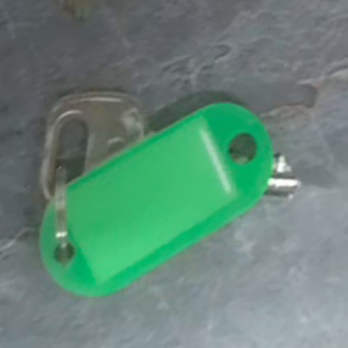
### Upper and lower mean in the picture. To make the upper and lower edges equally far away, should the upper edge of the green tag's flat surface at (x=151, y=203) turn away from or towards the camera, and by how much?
turn it away from the camera by 8 degrees

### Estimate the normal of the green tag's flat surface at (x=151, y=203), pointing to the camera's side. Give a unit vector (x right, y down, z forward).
[0.12, 0.11, -0.99]

